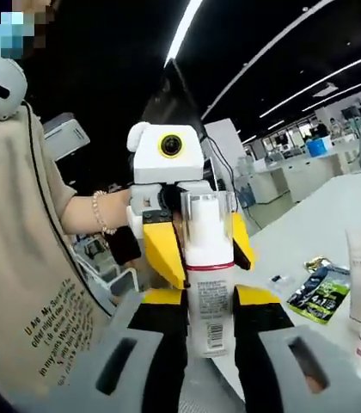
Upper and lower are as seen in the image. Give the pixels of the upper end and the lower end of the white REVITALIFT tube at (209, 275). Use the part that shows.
(206, 192) and (213, 356)
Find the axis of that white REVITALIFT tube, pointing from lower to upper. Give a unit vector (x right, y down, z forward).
x=-0.02, y=-0.99, z=0.13
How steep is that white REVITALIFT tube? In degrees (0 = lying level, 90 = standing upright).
64°.
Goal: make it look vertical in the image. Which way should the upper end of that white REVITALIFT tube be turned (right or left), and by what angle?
Turn it right by 3°.
